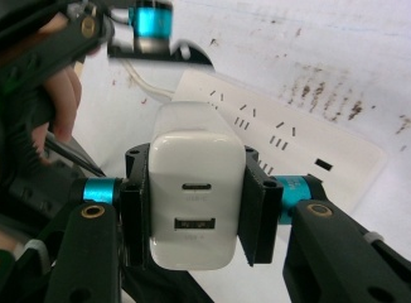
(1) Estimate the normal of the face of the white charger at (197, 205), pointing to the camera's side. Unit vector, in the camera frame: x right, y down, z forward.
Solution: (0.16, 0.32, -0.94)
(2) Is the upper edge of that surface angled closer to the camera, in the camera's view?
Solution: yes
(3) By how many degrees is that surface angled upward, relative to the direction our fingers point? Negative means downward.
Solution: 0
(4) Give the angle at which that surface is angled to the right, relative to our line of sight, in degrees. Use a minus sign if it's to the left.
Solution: 8
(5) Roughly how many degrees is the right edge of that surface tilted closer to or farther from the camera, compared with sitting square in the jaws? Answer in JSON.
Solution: {"direction": "none", "degrees": 0}
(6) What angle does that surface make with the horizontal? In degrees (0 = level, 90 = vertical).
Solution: 50 degrees
